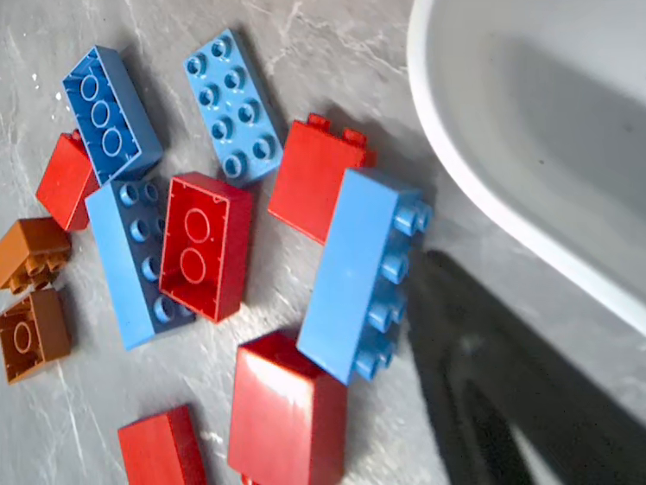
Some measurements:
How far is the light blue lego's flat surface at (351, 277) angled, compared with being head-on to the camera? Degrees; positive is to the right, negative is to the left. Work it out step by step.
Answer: Normal (right, down, forward): [-0.35, 0.08, -0.93]
Result: -19
